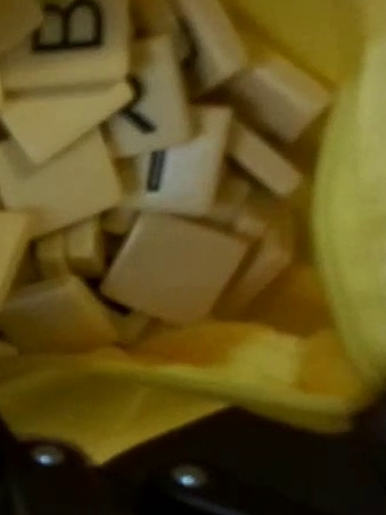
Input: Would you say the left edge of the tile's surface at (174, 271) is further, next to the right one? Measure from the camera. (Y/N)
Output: N
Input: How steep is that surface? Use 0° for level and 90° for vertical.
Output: 8 degrees
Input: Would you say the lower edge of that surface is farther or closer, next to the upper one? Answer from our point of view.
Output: farther
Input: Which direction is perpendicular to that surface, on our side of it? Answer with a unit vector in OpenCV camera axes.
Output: x=0.34, y=0.43, z=-0.84
